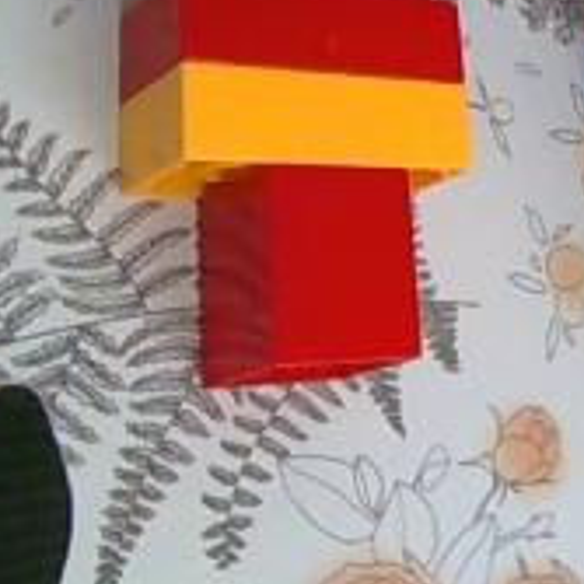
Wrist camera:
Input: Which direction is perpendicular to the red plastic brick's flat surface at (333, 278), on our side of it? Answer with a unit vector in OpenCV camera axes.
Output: [0.42, -0.13, -0.90]
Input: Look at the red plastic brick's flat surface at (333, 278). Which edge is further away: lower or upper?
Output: the upper edge
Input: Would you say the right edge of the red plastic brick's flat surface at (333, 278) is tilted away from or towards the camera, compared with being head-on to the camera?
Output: away
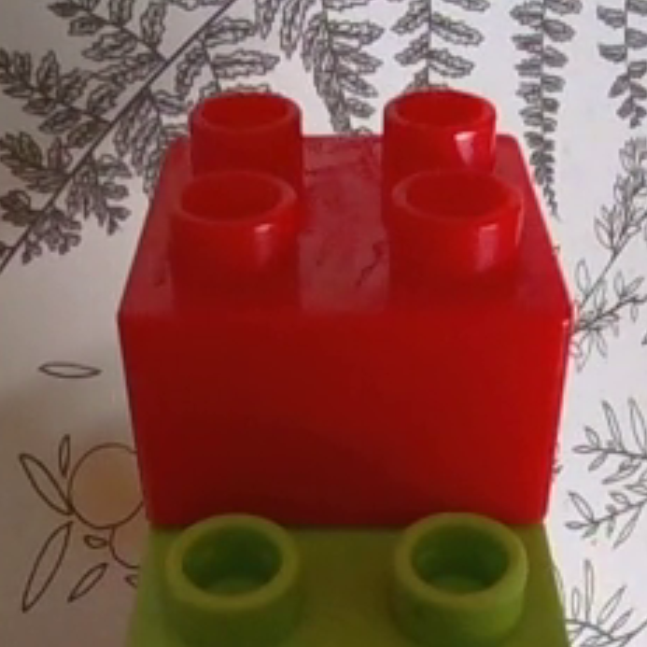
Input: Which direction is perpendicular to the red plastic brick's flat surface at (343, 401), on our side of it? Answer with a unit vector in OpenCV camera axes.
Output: [-0.01, 0.51, -0.86]
